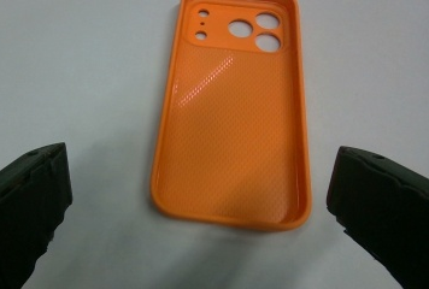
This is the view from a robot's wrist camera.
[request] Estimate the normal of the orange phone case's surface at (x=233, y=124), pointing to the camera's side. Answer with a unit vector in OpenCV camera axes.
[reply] x=0.15, y=-0.39, z=-0.91
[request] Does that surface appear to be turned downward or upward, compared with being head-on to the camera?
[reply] Up.
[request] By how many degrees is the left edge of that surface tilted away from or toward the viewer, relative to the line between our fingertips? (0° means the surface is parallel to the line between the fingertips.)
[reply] Toward by 1°.
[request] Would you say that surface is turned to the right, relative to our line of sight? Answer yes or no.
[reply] Yes.
